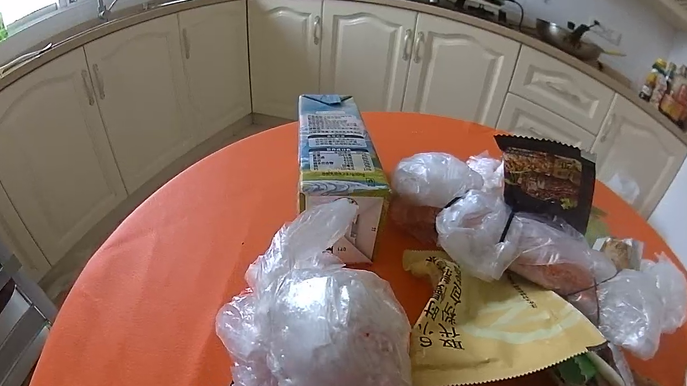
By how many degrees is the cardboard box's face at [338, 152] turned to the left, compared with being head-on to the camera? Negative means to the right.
-8
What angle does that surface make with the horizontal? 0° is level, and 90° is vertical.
1°.
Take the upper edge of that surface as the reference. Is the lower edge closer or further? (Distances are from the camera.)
Closer.
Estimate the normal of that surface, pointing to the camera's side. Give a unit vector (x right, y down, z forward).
(0.08, -0.80, -0.59)
